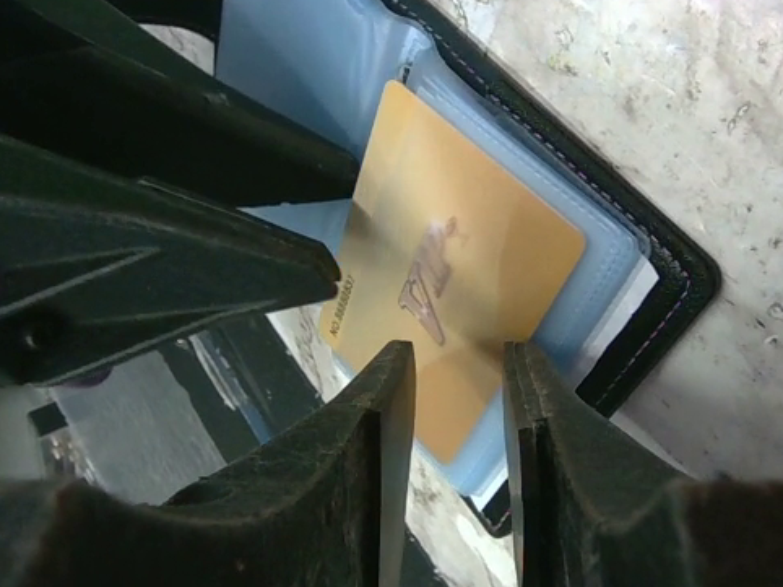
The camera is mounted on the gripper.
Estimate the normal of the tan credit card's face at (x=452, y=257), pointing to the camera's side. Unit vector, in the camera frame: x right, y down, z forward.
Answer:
(-0.72, 0.33, -0.61)
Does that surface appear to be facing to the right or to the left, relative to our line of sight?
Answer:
left
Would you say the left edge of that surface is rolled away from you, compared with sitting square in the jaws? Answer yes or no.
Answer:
yes
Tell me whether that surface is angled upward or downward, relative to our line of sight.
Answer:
down
